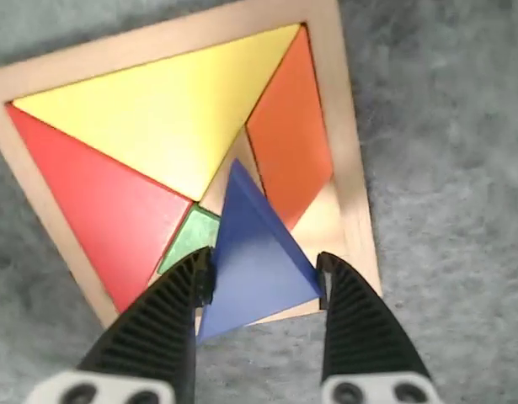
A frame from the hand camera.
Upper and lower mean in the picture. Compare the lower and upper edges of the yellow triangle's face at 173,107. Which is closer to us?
The upper edge

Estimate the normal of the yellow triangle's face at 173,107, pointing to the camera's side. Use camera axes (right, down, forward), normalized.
x=-0.06, y=0.44, z=-0.90

